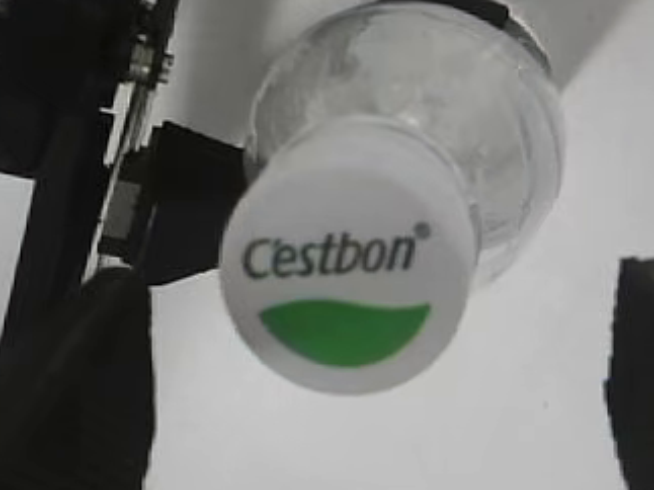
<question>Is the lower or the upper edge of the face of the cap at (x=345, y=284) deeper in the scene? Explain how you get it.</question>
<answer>Normal (right, down, forward): x=-0.19, y=0.28, z=-0.94
Result: the lower edge</answer>
